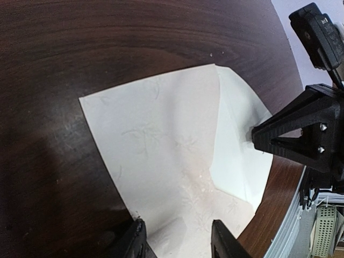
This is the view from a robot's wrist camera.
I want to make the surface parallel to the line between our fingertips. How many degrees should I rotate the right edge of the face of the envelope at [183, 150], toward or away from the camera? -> Turn it 37 degrees toward the camera.
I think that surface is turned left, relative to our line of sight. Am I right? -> No.
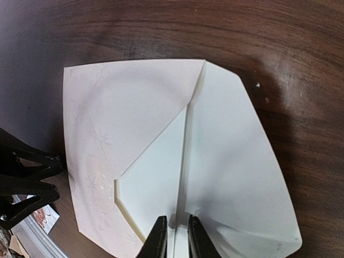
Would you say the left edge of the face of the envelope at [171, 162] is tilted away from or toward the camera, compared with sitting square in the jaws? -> Away from the camera.
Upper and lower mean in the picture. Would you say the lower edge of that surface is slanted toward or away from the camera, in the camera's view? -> Away from the camera.
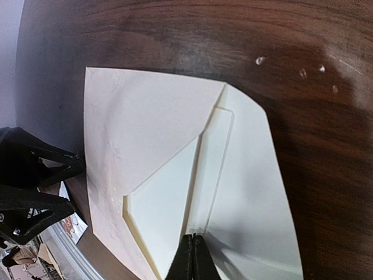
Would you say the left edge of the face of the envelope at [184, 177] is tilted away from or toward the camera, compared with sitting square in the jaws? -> Away from the camera.
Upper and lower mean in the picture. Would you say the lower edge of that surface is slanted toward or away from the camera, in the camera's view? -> Away from the camera.
